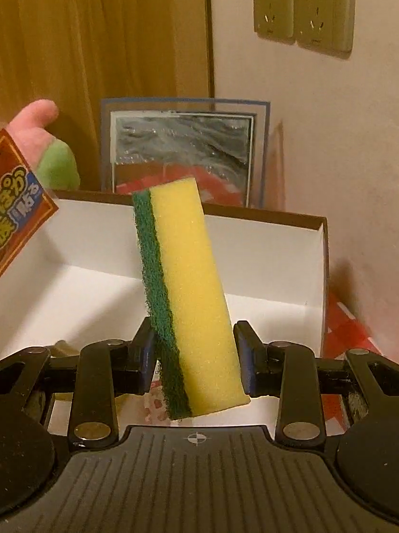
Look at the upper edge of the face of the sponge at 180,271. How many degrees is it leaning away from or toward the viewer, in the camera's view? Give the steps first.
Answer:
Normal (right, down, forward): (-0.04, -0.35, -0.93)
Result: Away by 20 degrees.
